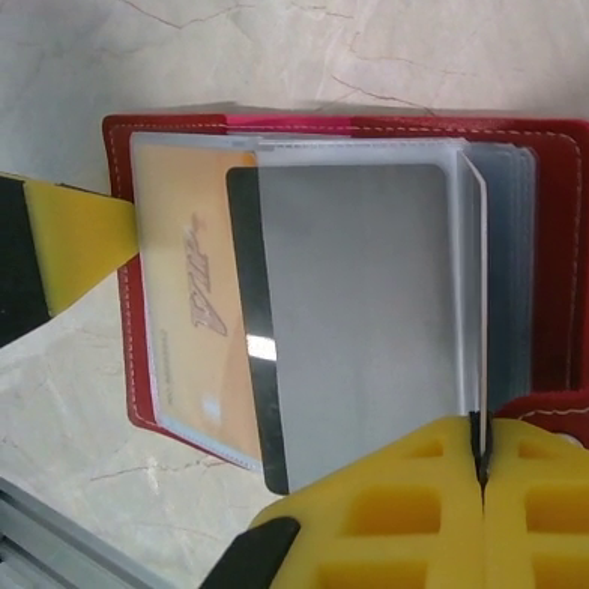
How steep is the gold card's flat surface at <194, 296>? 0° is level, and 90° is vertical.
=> 4°
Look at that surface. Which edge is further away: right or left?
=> the left edge
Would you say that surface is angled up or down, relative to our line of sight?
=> down
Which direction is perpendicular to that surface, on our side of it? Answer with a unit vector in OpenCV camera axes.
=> x=-0.74, y=0.24, z=-0.62
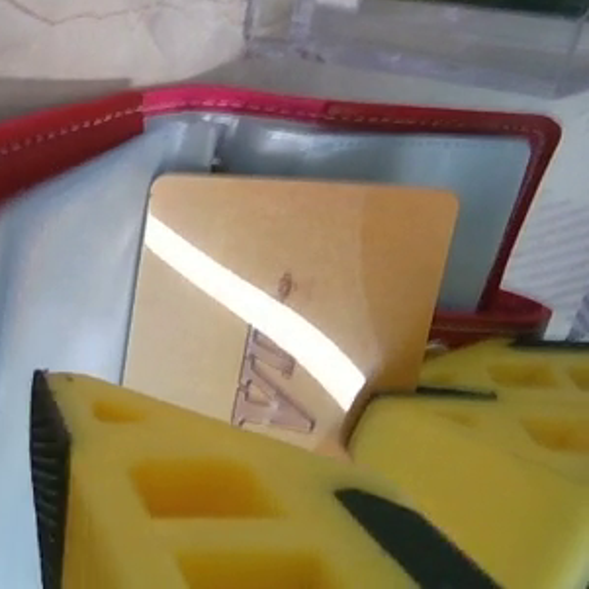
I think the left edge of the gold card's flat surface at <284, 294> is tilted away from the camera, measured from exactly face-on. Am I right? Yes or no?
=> no
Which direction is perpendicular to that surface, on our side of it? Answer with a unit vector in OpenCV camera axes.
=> x=0.46, y=0.44, z=-0.77
